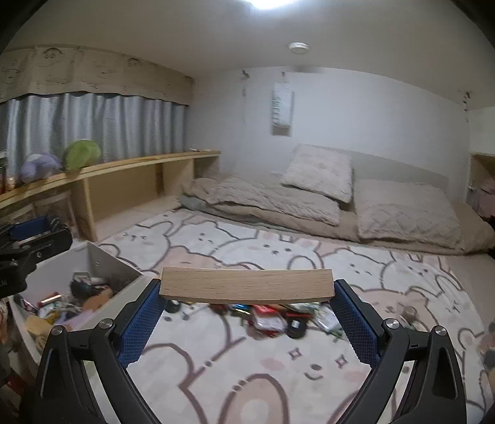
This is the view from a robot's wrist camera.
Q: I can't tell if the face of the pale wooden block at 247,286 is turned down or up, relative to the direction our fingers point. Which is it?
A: Up
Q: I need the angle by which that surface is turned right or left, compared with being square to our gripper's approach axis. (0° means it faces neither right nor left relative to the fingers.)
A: 4° right
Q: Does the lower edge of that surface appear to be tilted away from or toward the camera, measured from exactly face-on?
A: Toward
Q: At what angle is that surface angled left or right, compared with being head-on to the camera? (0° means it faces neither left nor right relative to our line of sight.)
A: 3° right
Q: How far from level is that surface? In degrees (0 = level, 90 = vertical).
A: 38°
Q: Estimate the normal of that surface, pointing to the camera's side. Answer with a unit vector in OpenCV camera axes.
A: [0.05, -0.56, -0.83]
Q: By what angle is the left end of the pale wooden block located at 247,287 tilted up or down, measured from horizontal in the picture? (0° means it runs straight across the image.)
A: 1° up
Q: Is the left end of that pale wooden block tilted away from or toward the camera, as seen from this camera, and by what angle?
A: 3° toward
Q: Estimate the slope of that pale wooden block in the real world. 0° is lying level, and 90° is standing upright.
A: 1°
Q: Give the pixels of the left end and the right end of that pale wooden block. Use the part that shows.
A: 161,281 and 333,285
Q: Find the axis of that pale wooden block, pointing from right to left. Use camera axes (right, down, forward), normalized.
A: [-1.00, -0.04, -0.03]
